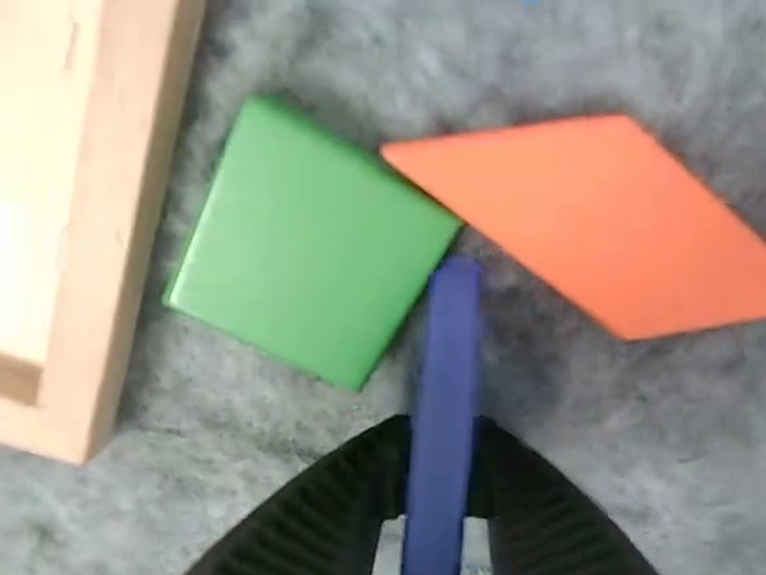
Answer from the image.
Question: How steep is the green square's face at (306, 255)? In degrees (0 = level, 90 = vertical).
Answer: 3 deg.

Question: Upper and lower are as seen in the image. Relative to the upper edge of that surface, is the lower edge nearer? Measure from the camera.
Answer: No.

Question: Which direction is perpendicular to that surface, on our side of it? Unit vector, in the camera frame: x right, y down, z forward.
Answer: x=-0.08, y=0.30, z=-0.95

